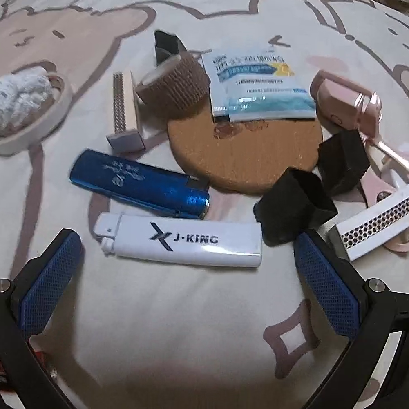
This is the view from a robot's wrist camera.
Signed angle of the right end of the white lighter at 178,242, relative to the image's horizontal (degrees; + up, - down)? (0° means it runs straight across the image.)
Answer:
-5
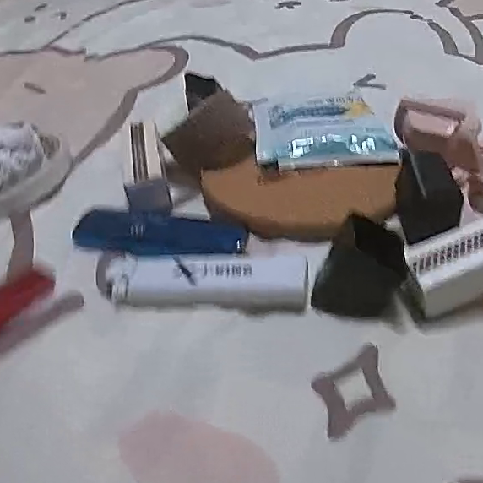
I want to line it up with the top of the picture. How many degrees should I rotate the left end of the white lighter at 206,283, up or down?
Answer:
turn it 1° up
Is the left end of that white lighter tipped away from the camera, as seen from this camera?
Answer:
yes
